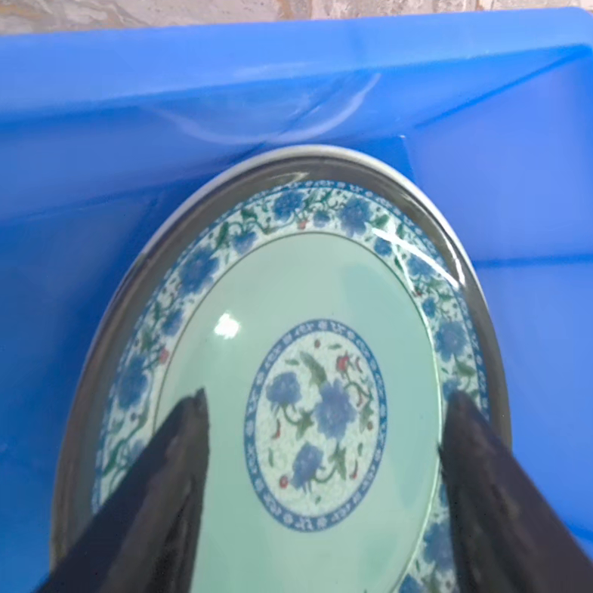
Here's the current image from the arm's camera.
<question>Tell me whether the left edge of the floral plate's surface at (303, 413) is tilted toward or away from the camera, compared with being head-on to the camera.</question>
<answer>toward</answer>
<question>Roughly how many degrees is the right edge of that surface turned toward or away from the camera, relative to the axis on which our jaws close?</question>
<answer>away by 37°</answer>
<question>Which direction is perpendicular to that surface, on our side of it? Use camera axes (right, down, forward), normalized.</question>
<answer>x=0.57, y=-0.02, z=-0.82</answer>
